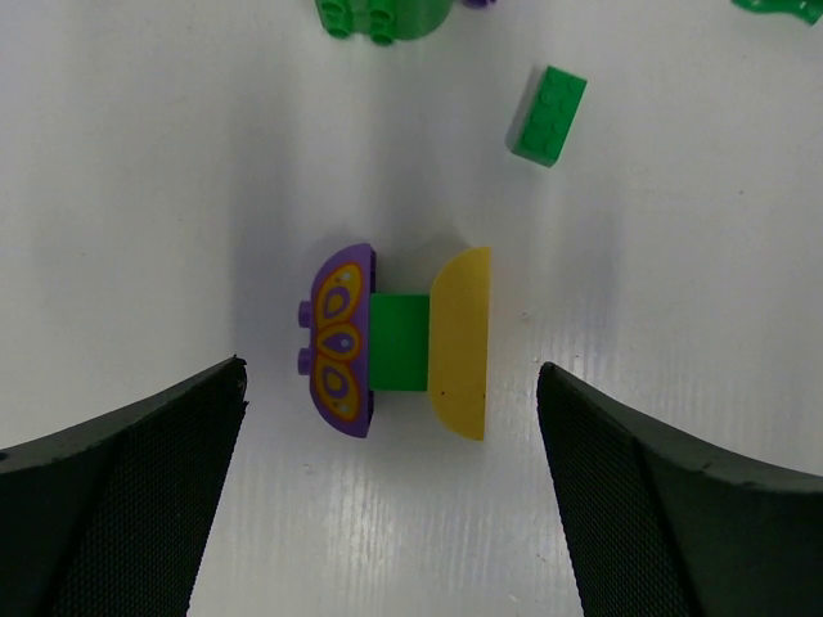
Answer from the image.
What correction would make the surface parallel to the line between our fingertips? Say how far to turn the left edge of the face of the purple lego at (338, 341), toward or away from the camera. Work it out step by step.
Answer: Normal (right, down, forward): (-0.06, 0.02, -1.00)
Line between the fingertips: (1.00, 0.01, 0.00)
Result: turn it 3 degrees toward the camera
